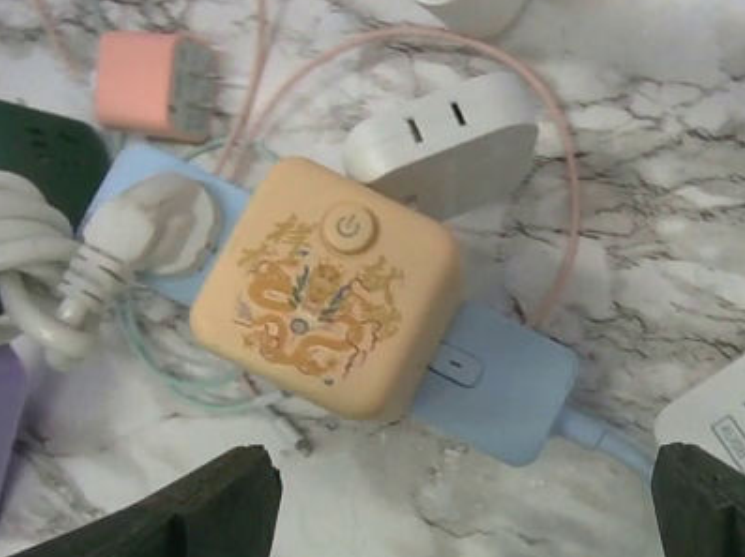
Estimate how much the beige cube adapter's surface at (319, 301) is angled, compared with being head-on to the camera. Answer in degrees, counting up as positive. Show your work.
Normal (right, down, forward): (-0.15, -0.18, -0.97)
Result: 9
